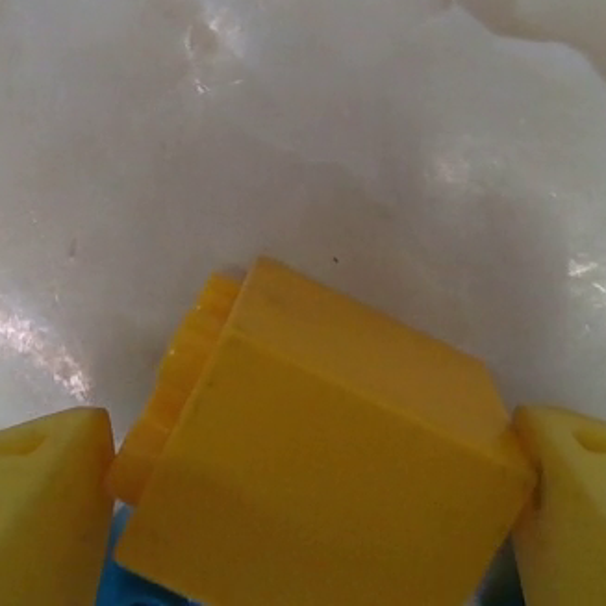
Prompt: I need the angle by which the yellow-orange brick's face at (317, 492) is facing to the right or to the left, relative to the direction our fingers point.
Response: 0 degrees

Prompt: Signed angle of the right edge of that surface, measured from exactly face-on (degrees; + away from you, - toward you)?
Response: 1

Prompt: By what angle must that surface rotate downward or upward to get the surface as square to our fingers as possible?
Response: turn it downward by 21 degrees

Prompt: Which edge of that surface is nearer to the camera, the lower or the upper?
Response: the upper edge

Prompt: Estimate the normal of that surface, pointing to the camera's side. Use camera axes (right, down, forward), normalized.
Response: (0.00, 0.26, -0.97)

